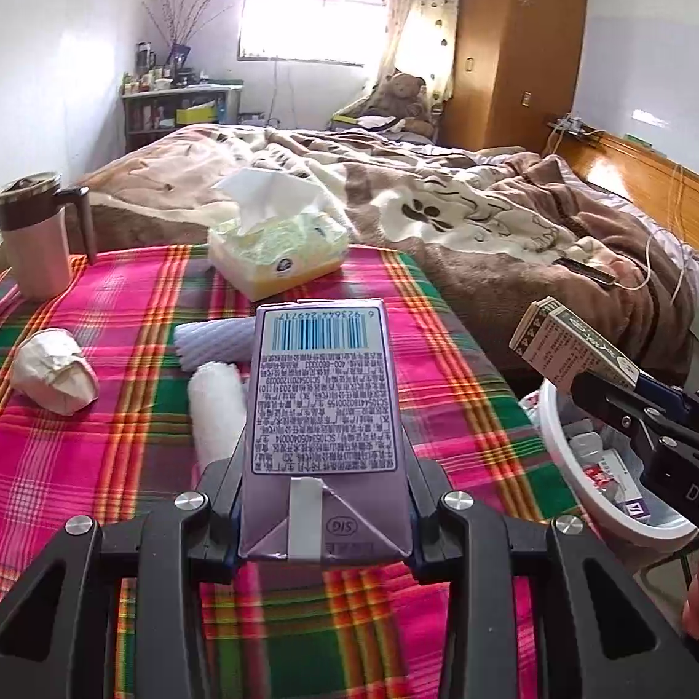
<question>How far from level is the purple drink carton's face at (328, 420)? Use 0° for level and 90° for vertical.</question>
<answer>21°</answer>
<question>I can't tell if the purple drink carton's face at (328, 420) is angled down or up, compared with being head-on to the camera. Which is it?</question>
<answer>up</answer>
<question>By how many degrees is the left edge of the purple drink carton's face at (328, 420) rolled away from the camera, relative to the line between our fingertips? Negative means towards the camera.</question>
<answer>1</answer>
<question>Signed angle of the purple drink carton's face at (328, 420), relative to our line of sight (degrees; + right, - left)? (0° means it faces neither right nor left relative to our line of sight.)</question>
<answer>0</answer>
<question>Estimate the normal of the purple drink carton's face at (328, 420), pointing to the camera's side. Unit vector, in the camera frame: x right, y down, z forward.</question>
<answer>x=0.04, y=-0.49, z=-0.87</answer>
